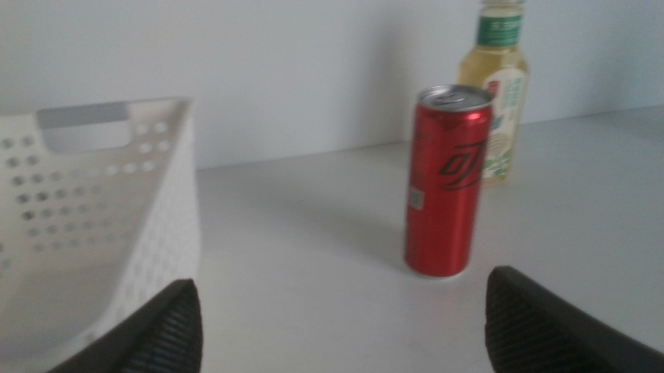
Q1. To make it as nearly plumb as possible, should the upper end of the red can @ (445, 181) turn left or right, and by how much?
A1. Turn it 2 degrees left

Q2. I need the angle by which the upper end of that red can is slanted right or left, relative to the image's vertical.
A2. 5 degrees right

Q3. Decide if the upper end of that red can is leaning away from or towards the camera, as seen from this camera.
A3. Towards the camera

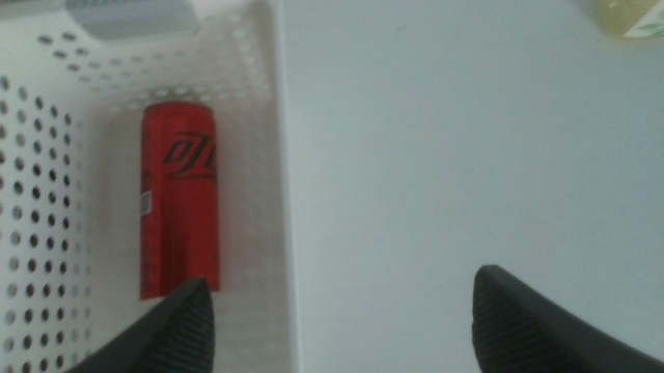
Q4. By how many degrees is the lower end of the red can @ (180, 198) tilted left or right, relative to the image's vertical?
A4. 1 degree right

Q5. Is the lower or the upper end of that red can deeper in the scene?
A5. The upper end

